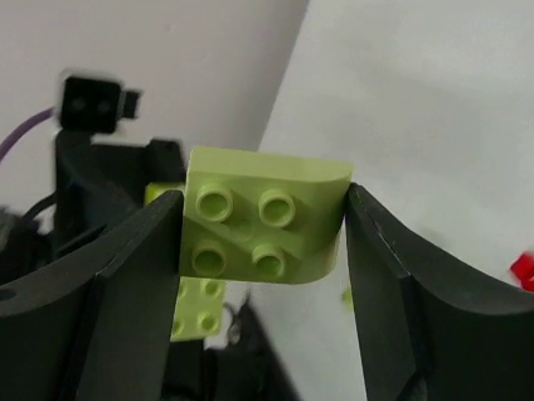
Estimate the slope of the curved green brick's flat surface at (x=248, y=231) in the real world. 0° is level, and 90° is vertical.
76 degrees
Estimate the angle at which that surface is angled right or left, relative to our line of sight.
right by 2 degrees
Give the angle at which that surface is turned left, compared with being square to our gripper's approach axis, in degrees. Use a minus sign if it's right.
-7
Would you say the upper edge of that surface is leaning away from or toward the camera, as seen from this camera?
toward
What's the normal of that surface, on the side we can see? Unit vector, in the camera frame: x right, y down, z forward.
(0.06, 0.34, -0.94)
